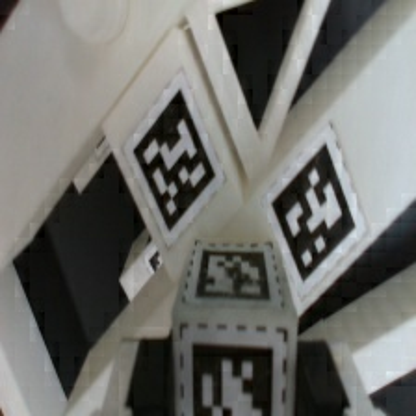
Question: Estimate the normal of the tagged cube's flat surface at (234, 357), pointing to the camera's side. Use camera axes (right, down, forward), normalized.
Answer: [-0.06, 0.26, -0.96]

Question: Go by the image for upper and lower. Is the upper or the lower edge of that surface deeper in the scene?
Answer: Lower.

